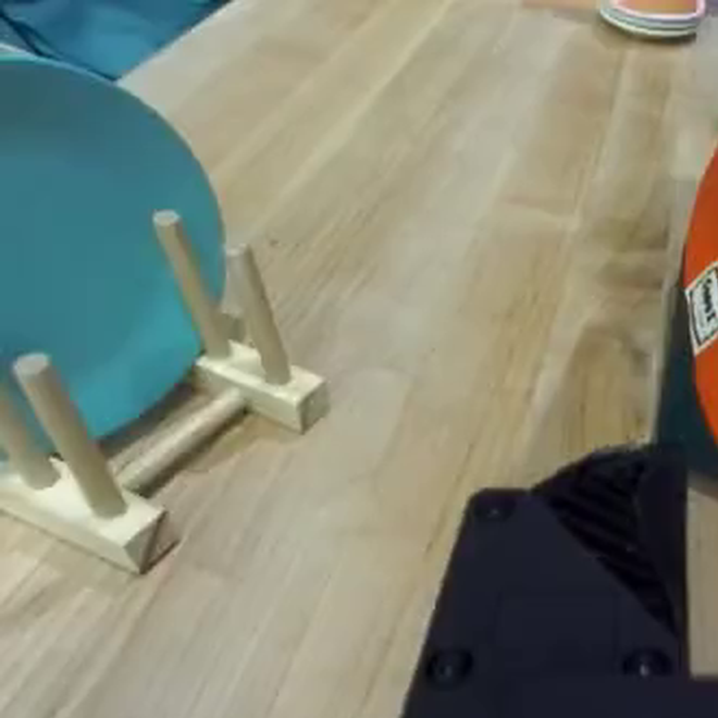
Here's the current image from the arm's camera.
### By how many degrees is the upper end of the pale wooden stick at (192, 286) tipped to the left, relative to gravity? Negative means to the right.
3

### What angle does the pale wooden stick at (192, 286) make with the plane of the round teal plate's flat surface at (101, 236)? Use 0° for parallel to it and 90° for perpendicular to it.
4 deg

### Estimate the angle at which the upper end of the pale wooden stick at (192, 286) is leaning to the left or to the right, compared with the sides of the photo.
Left by 23 deg

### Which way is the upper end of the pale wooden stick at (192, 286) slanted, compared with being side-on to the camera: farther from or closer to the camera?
Closer

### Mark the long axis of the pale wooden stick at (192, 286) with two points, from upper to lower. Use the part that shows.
(160, 211) and (222, 358)

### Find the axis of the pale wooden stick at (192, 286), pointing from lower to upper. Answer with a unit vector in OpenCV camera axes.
[-0.19, -0.76, -0.62]

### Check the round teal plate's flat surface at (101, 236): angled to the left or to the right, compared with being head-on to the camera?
Right

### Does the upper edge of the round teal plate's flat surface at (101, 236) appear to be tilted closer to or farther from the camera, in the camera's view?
Closer

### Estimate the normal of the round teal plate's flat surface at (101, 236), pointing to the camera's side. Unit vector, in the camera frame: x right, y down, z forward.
[0.70, 0.28, -0.66]

